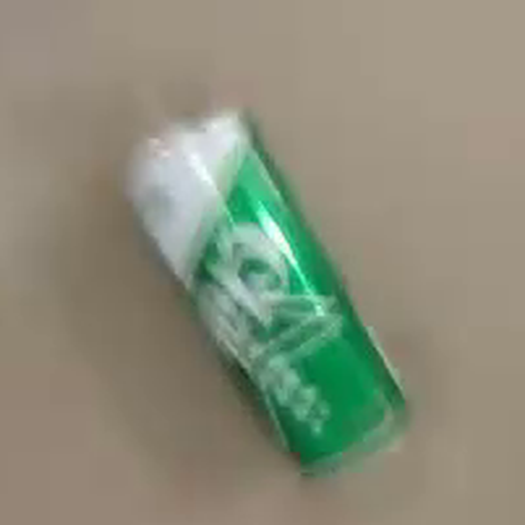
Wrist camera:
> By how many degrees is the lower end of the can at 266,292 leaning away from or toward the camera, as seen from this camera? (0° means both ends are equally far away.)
10 degrees away
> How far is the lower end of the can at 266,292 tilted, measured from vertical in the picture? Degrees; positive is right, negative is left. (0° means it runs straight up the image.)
31
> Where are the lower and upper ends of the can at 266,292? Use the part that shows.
369,455 and 169,127
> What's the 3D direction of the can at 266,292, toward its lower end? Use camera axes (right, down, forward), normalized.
x=0.53, y=0.84, z=0.14
